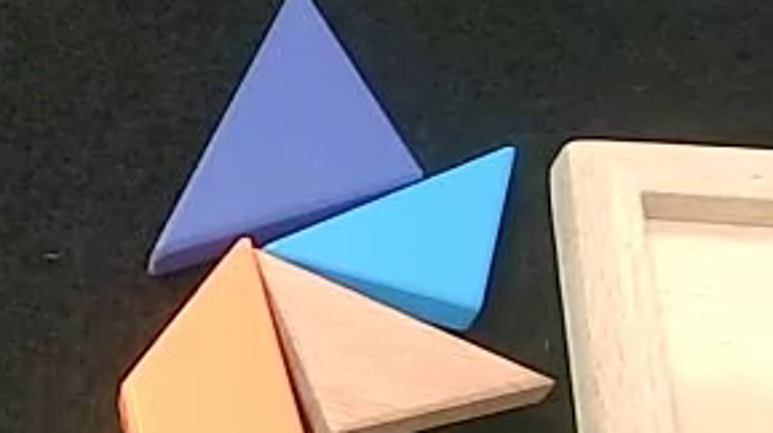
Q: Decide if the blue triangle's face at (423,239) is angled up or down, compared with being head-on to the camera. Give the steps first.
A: Normal (right, down, forward): [0.22, -0.57, -0.80]
Result: Up.
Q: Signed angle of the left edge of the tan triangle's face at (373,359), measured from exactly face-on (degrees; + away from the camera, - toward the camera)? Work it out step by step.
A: Normal (right, down, forward): [0.26, -0.54, -0.80]
Result: -17
